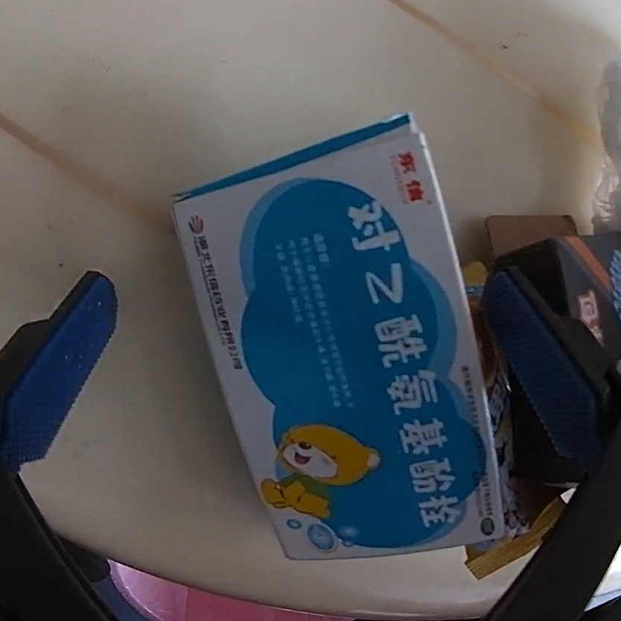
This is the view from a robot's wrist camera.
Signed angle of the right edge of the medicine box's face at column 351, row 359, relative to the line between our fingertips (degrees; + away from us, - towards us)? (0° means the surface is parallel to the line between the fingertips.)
-15
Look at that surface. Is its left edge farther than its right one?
Yep
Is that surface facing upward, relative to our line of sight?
Nope
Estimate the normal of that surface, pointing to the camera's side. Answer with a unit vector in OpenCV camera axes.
[-0.23, 0.28, -0.93]
